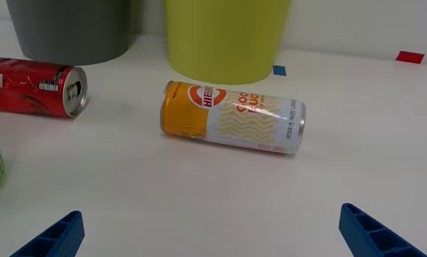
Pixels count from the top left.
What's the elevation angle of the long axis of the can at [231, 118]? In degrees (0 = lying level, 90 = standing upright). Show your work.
Ends: left [162, 103]; right [302, 134]
Axis, right to left (right, down, forward): (-0.97, -0.22, 0.11)
Up: (0.08, -0.84, -0.54)
Result: 3 degrees
